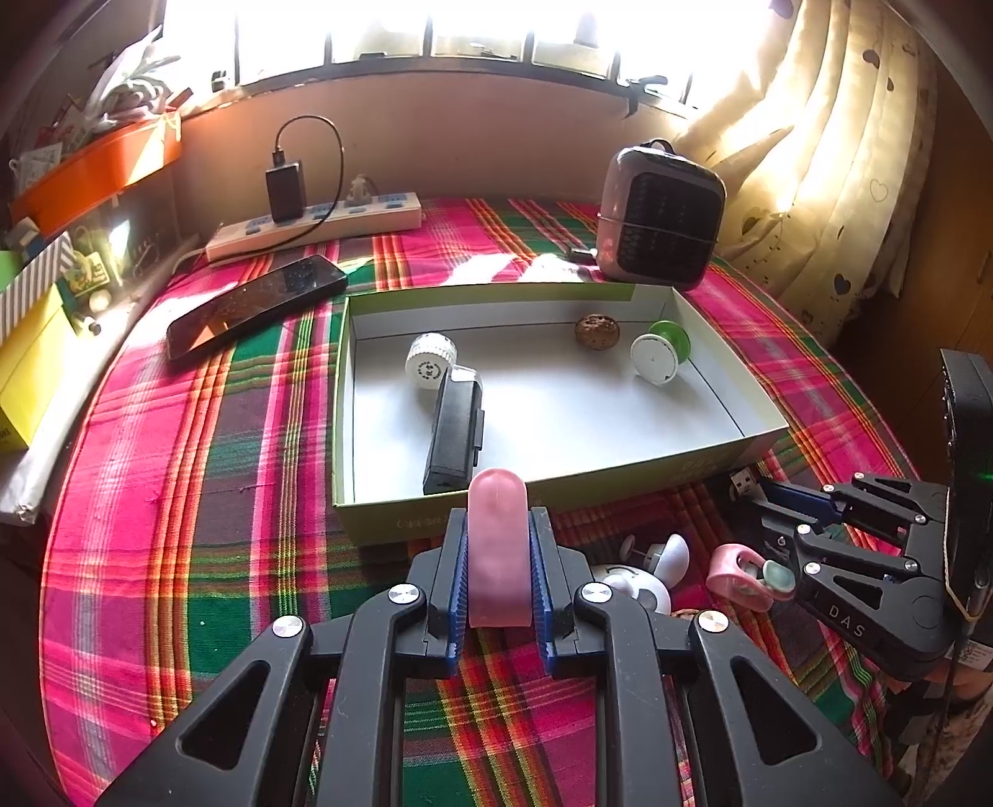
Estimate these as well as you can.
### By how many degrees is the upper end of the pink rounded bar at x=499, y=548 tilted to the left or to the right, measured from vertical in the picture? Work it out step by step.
Ends: upper x=498, y=469; lower x=500, y=627
Result: 1° to the left

